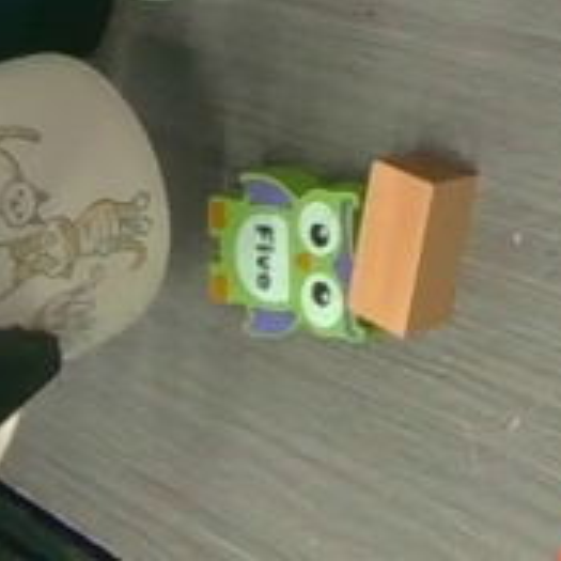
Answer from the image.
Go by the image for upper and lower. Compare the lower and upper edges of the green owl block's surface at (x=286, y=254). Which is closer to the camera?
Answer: upper
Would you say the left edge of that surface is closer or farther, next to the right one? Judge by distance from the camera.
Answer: farther
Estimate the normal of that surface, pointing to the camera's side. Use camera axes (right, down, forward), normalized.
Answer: x=-0.66, y=0.17, z=-0.73
